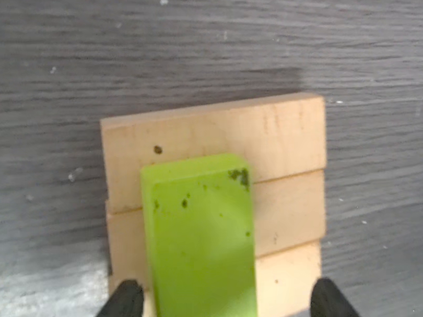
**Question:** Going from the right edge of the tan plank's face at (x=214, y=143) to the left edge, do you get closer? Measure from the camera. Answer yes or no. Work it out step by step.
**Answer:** Normal (right, down, forward): x=0.31, y=0.25, z=-0.92
Result: yes

